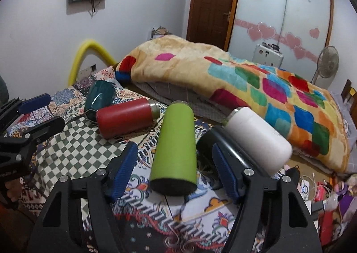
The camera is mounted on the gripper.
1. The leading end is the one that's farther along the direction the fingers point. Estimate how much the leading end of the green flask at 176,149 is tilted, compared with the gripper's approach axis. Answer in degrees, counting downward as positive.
-22
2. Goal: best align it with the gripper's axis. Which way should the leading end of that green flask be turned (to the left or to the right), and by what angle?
Turn it to the left by 5 degrees.
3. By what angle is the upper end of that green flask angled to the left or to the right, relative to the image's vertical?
To the right by 6 degrees.
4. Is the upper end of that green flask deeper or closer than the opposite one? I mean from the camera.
Deeper.
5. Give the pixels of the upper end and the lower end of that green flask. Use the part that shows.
181,101 and 171,196
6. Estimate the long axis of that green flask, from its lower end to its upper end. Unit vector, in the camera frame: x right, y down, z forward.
(0.07, -0.68, 0.73)
